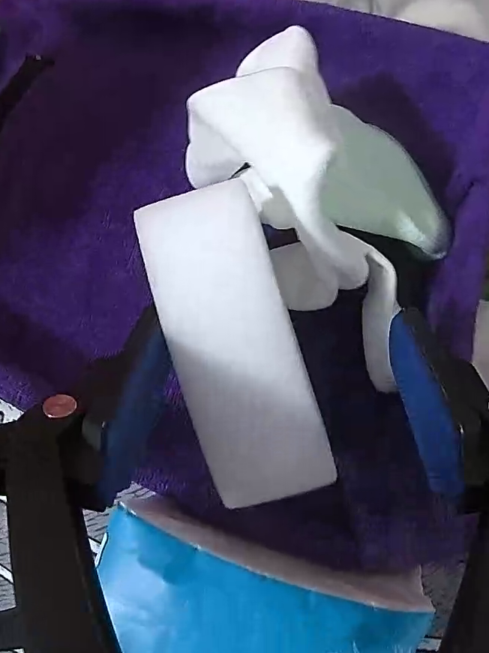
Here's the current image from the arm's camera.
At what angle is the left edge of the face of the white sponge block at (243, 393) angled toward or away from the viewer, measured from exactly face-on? 6 deg away
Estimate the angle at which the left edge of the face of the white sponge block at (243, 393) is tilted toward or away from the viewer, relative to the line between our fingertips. 2 deg away
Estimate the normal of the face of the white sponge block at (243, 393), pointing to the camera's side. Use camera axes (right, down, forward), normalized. (-0.11, 0.03, -0.99)
